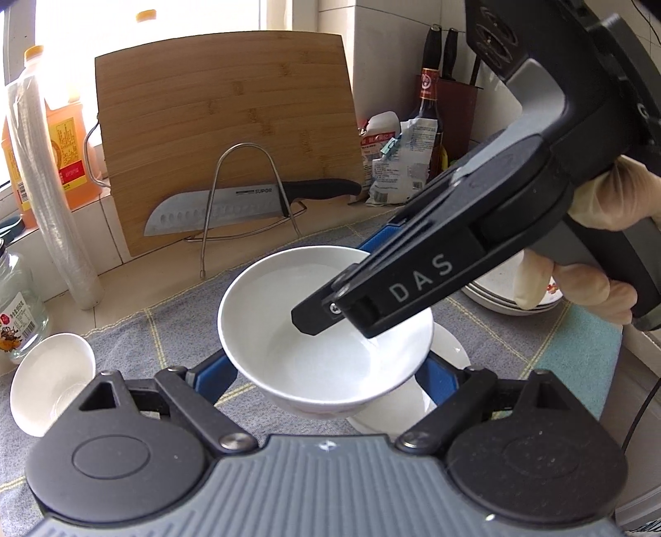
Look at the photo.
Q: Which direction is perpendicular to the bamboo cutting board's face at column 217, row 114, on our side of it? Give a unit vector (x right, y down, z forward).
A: x=0.57, y=0.23, z=-0.79
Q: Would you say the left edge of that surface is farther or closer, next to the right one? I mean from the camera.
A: Closer
